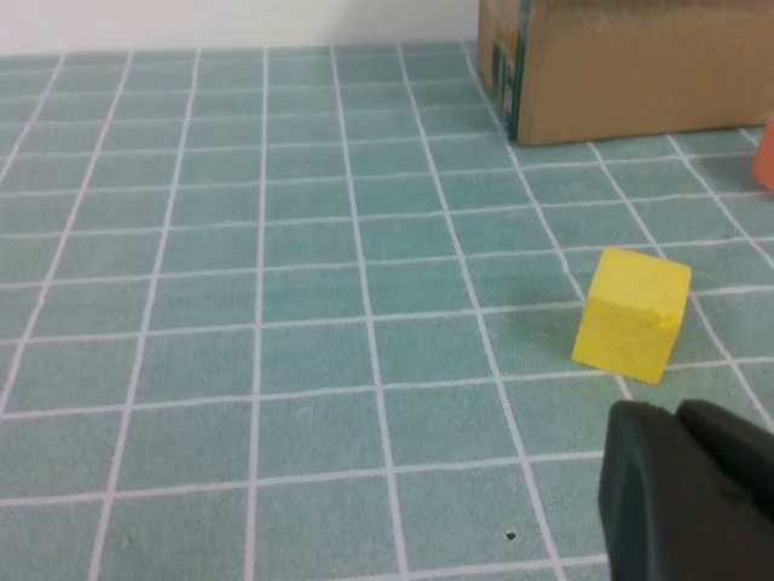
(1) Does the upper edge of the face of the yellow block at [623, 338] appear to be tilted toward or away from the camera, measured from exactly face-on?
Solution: Toward
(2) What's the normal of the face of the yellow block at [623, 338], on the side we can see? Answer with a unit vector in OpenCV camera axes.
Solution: (-0.40, 0.56, -0.72)
